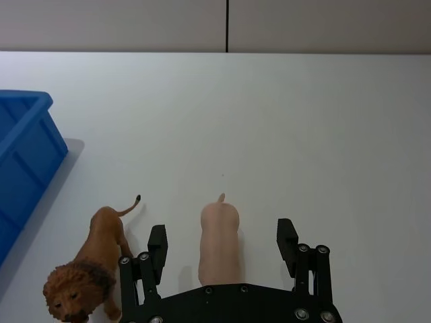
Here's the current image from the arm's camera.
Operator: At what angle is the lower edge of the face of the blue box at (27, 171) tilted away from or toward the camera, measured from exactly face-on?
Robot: 6 deg away from the camera.
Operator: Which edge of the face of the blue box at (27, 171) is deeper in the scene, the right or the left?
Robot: The right edge.
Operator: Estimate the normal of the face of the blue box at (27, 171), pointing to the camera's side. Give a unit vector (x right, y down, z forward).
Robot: (1.00, 0.05, 0.03)
